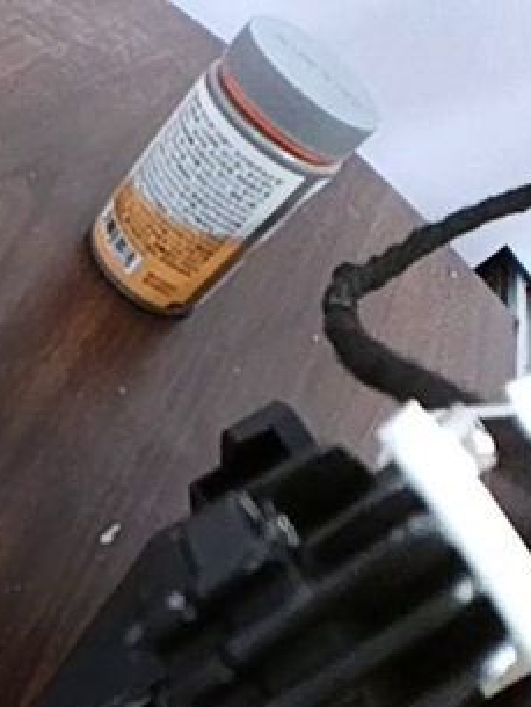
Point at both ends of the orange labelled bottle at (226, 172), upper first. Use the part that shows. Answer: (333, 54) and (121, 291)
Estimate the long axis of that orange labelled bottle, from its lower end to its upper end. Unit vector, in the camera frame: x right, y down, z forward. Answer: x=0.64, y=-0.52, z=-0.56
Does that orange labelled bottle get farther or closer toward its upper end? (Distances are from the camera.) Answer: closer
